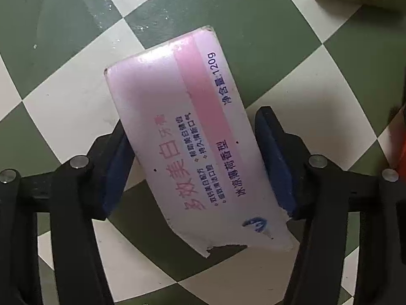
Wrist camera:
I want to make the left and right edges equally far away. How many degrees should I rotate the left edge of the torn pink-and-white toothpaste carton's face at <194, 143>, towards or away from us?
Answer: 0°
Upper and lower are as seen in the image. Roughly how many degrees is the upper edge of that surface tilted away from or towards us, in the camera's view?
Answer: towards us by 16°
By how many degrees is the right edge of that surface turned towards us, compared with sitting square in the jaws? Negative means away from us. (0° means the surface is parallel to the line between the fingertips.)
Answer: 0
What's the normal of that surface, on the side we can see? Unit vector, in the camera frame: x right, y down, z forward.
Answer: (0.04, 0.31, -0.95)
